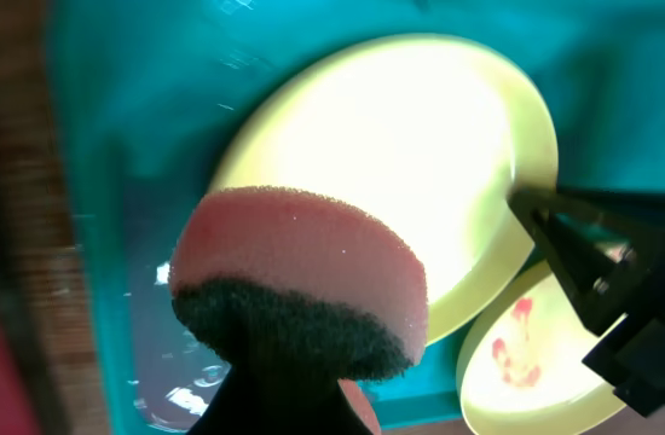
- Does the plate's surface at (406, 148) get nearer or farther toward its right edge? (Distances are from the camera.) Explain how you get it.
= Normal (right, down, forward): (0.30, 0.51, -0.81)
Result: farther
